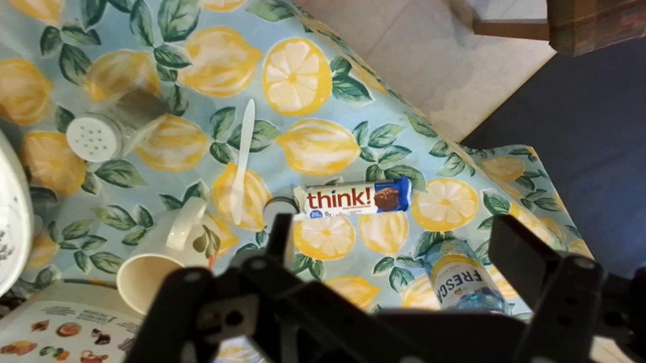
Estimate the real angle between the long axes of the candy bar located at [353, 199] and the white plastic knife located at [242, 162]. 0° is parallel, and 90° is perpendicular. 71°
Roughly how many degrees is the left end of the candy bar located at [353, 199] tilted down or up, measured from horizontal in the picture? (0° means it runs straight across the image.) 5° down
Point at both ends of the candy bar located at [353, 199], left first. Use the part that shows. [295, 204] and [412, 194]
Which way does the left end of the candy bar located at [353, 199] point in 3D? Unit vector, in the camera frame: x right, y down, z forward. x=-0.99, y=0.09, z=0.05
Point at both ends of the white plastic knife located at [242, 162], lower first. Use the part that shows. [233, 224] and [251, 99]
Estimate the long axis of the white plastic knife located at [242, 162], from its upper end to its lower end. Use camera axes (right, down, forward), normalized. x=-0.22, y=0.89, z=0.40
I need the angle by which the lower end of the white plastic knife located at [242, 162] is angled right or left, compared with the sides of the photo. 8° left
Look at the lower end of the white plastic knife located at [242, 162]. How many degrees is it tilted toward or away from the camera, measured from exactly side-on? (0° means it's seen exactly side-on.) 24° away
